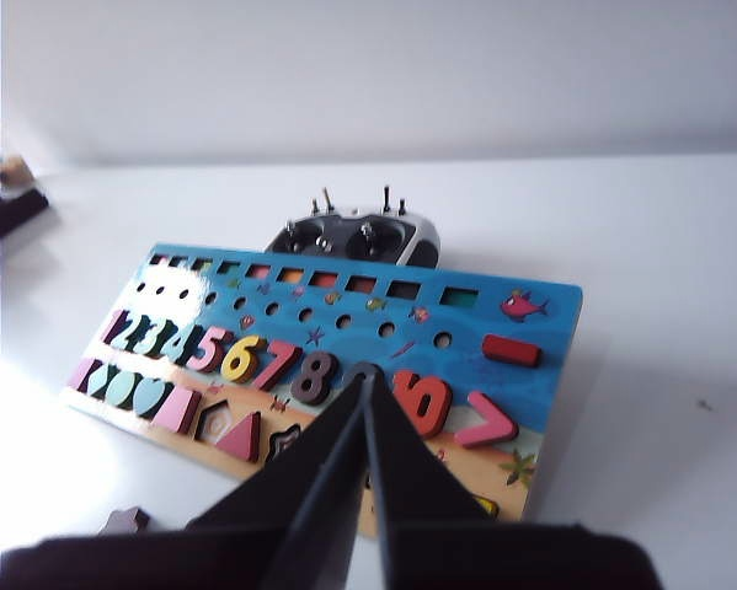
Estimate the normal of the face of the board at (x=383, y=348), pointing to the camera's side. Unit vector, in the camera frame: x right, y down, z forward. x=-0.35, y=-0.52, z=-0.78
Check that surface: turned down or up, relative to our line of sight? up
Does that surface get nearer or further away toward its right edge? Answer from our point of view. nearer
